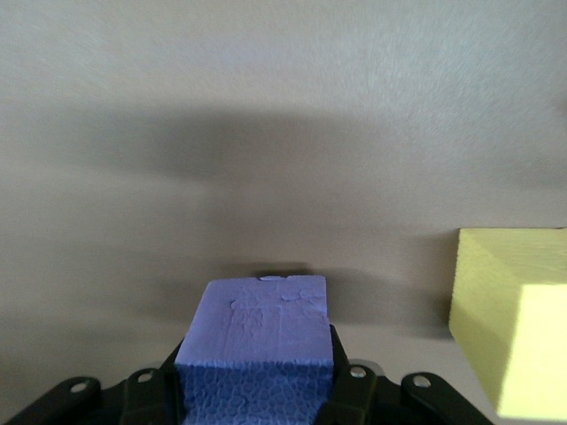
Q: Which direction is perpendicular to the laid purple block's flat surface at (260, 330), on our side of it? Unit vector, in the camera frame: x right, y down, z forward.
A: [-0.04, -0.95, -0.31]
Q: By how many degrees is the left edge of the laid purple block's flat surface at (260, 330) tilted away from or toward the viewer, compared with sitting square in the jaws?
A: away by 2°
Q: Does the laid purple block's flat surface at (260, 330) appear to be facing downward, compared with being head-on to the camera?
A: nope
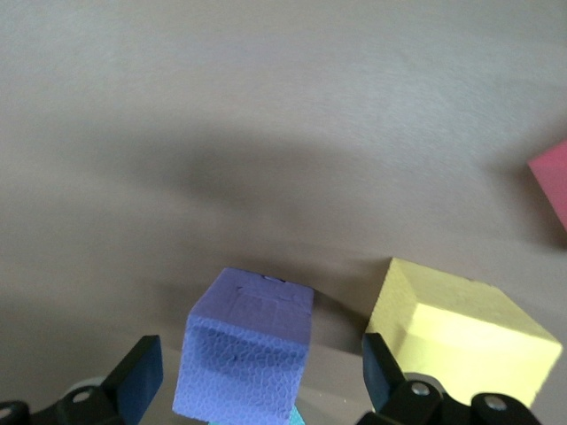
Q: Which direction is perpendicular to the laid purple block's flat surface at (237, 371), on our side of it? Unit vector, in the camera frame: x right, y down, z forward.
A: [-0.13, 0.19, -0.97]
